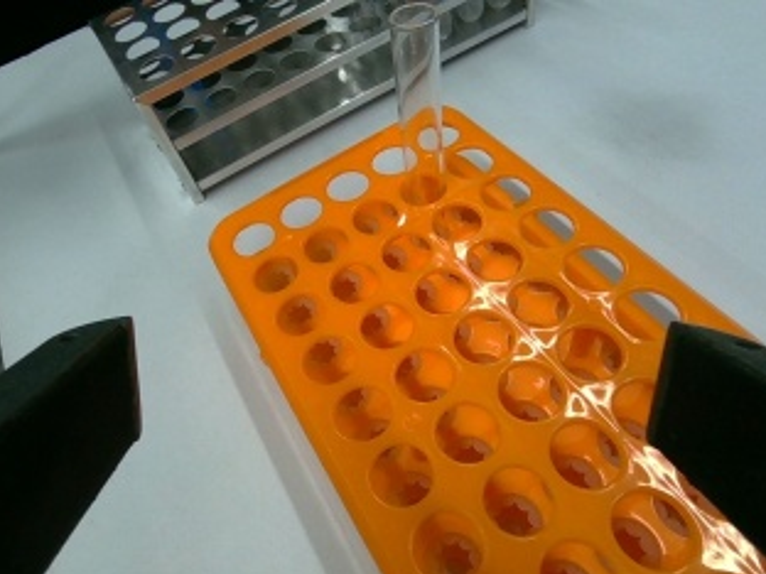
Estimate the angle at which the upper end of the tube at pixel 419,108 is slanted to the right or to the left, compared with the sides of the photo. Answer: 4° left
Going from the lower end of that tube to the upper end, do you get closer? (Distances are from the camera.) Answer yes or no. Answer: yes
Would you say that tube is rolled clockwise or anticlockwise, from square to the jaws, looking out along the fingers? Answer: anticlockwise
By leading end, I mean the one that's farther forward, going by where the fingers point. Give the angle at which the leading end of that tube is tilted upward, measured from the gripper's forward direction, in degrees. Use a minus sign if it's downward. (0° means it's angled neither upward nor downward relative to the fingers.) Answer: -53
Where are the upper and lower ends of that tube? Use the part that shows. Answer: 412,3 and 426,202
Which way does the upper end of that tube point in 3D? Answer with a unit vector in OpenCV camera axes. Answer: (-0.11, -0.57, -0.81)
